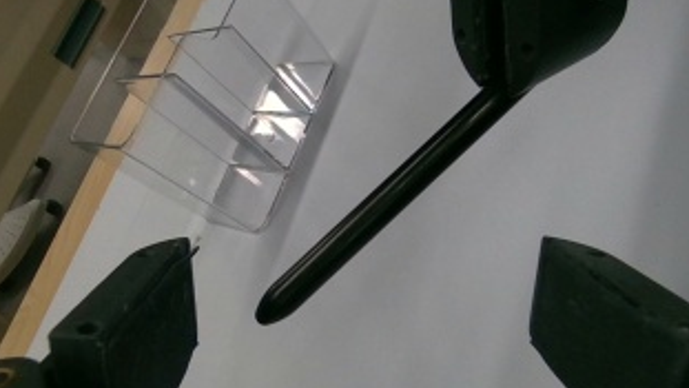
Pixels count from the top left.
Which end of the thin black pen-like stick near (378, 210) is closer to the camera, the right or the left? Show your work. Ends: right (508, 89); left (258, 320)
Axis, left to right (right, down, forward): (0.73, -0.67, 0.13)
Result: The left end.
